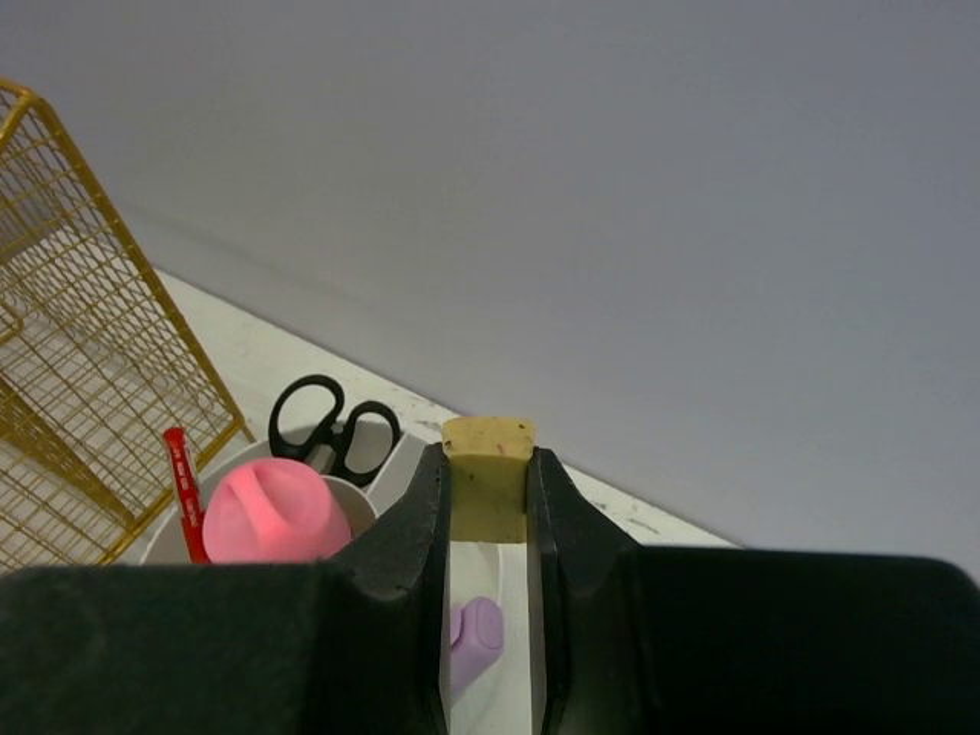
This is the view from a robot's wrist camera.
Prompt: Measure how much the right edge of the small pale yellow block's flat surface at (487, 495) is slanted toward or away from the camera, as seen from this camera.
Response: 3 degrees toward

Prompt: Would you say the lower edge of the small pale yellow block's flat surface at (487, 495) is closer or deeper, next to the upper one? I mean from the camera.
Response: deeper

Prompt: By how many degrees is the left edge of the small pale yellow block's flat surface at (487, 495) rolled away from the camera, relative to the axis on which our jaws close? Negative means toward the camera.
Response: 2

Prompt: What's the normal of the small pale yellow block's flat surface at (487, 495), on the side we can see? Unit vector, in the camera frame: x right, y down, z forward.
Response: (-0.03, 0.60, -0.80)

